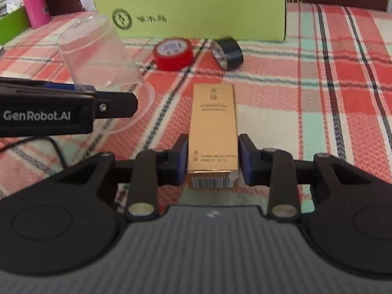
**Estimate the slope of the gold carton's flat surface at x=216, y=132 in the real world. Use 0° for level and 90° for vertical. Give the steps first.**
Normal (right, down, forward): (-0.12, -0.60, -0.79)
Up: (-0.16, -0.57, -0.80)
Result: 3°.

